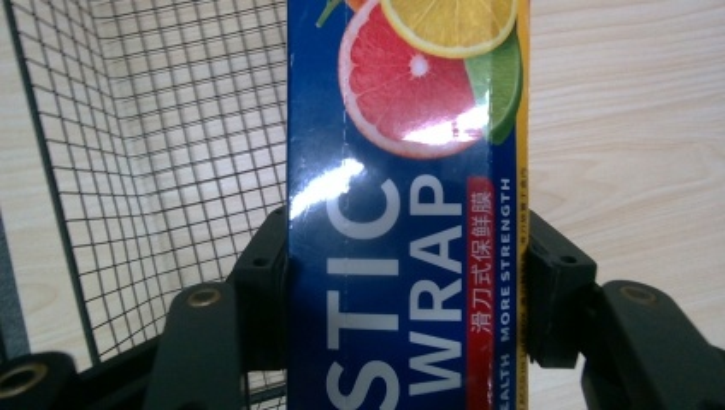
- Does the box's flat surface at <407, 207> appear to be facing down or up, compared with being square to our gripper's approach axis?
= up
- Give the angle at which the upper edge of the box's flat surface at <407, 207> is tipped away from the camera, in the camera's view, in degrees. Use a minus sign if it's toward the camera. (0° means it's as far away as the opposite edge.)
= 0
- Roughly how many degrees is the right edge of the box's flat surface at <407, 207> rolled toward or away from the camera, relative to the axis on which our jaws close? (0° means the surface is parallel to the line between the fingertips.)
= toward by 2 deg
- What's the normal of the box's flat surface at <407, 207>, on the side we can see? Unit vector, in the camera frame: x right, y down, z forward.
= (-0.04, -0.01, -1.00)
